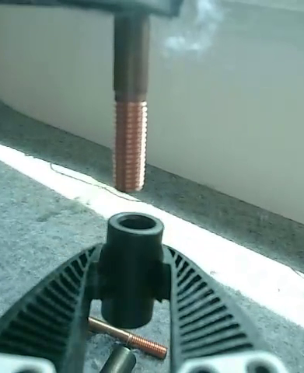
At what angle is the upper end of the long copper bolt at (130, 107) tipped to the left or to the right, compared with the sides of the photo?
1 degree to the right
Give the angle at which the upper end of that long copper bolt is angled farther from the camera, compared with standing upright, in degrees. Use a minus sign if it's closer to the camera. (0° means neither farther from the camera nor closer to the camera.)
8
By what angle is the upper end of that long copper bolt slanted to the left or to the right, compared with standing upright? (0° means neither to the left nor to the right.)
6 degrees to the left
